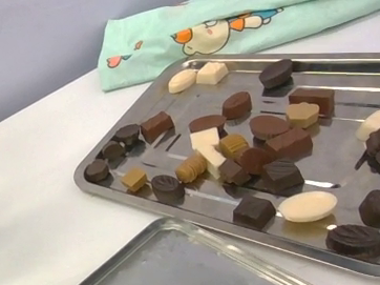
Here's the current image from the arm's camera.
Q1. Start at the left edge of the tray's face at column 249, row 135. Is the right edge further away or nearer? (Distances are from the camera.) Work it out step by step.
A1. Normal (right, down, forward): (-0.21, -0.73, -0.65)
Result: Nearer.

